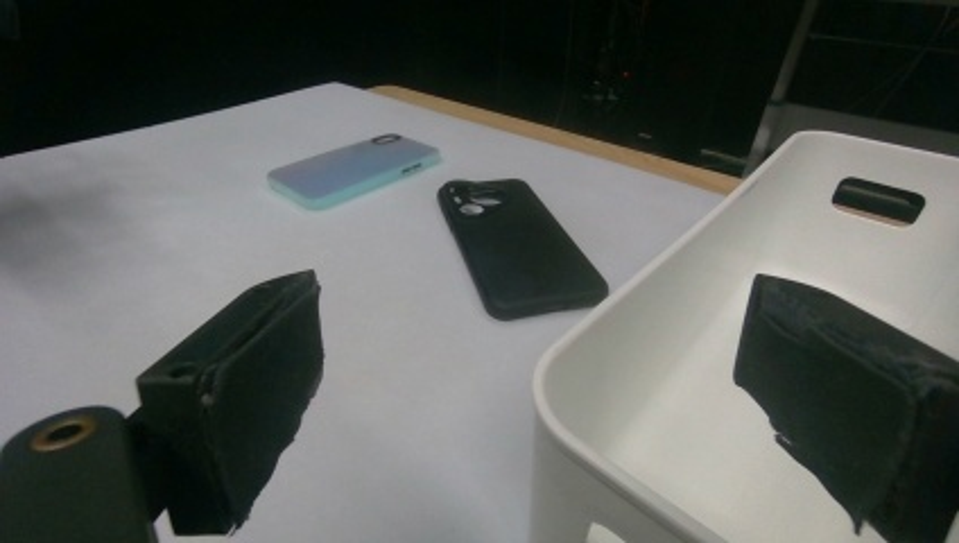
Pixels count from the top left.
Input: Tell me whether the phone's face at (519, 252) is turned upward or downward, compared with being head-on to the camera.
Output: Upward.
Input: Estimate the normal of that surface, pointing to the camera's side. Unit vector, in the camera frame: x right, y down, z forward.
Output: [0.02, -0.81, -0.59]
